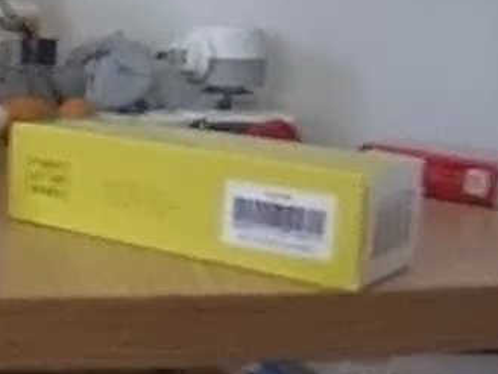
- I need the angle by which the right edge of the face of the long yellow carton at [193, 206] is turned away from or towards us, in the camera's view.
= towards us by 33°
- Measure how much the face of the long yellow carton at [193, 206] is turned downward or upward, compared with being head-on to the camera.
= downward by 5°
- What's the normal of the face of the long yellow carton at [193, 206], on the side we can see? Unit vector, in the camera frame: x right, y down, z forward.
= (-0.50, 0.06, -0.87)
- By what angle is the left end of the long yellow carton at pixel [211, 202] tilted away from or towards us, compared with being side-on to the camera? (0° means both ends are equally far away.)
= away from us by 31°
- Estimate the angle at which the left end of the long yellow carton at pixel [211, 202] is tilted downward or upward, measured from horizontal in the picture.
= upward by 11°
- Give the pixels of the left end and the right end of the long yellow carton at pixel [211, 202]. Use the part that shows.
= [6, 160] and [416, 242]
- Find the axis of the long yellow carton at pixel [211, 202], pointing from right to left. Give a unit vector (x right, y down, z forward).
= (-0.86, -0.16, 0.48)
